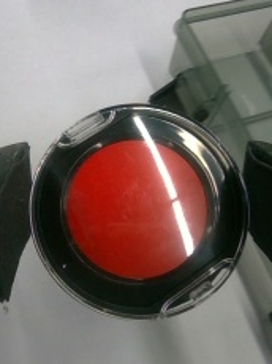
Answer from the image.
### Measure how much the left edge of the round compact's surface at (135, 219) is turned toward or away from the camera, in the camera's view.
4 degrees toward the camera

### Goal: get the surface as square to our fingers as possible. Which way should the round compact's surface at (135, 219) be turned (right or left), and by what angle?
turn it 1 degree right

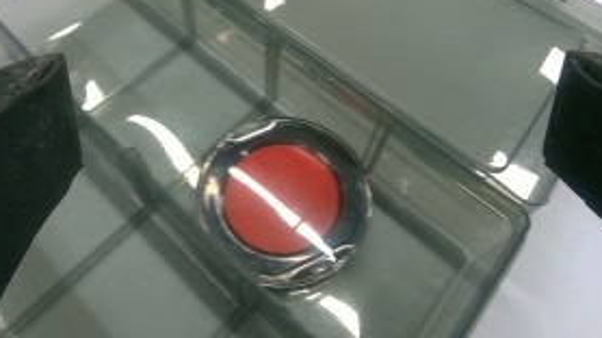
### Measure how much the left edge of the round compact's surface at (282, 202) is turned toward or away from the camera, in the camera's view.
4 degrees toward the camera

